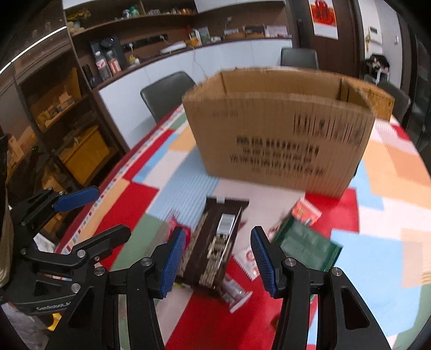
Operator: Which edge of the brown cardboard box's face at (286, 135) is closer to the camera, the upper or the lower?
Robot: the upper edge
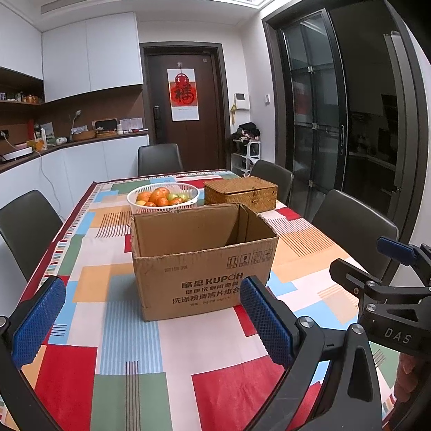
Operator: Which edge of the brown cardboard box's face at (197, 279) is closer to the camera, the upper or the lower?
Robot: the upper edge
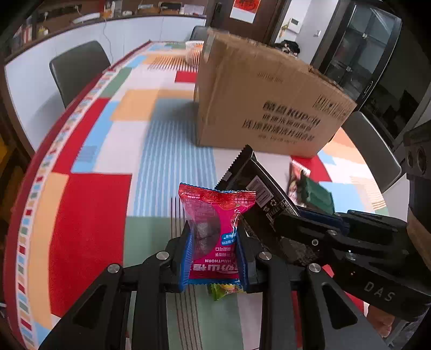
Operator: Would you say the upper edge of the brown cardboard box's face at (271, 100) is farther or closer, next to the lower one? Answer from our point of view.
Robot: closer
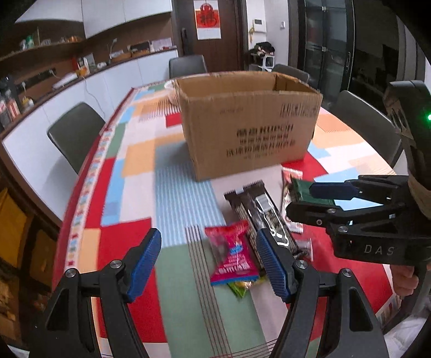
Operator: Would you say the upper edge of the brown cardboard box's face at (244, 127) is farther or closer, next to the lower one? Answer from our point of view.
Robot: closer
